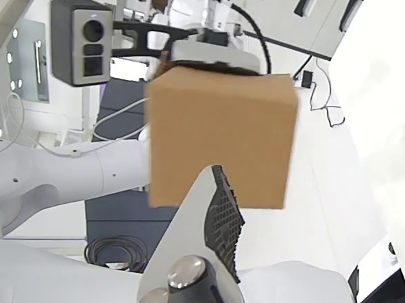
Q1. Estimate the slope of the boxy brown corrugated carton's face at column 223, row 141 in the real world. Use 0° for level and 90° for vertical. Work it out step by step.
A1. Normal (right, down, forward): (-0.21, 0.42, -0.88)
Up: (-0.98, -0.12, -0.16)
Result: 73°

